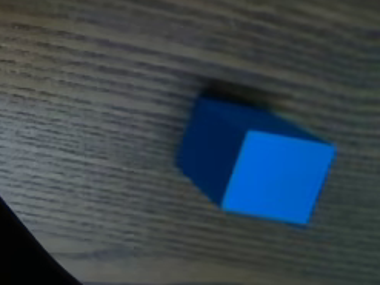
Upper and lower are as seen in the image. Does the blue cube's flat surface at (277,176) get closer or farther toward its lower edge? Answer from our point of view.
Farther

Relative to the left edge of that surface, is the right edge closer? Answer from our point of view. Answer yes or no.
No

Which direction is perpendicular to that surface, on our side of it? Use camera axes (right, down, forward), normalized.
x=0.46, y=0.39, z=-0.80

